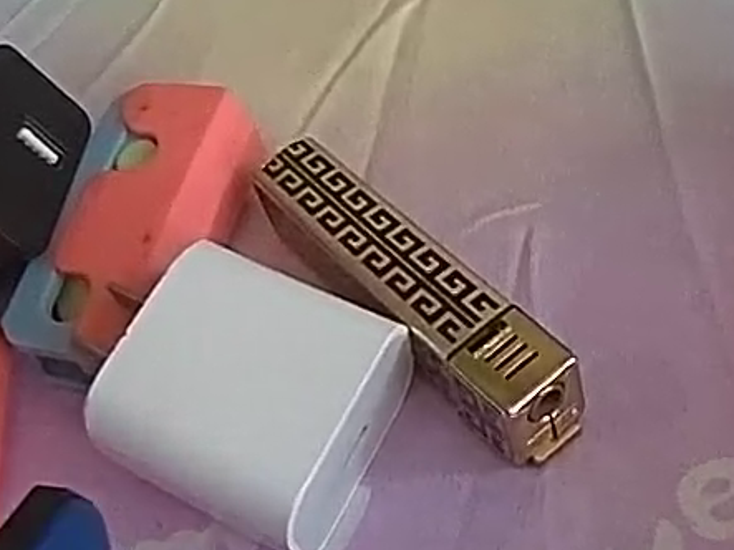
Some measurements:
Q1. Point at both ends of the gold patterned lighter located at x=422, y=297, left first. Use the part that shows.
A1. x=270, y=158 and x=577, y=434

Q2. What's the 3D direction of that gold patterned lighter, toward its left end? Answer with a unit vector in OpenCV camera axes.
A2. (-0.57, -0.54, 0.62)

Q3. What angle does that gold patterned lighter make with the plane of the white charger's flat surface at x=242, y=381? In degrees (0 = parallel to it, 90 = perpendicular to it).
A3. 11 degrees.

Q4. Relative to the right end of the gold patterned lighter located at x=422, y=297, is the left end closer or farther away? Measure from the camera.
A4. Farther away.

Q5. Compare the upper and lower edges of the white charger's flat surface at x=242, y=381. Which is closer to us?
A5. Lower.

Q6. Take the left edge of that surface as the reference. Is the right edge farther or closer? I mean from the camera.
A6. Closer.

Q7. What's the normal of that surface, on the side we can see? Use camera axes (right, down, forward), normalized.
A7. (-0.11, -0.50, -0.86)

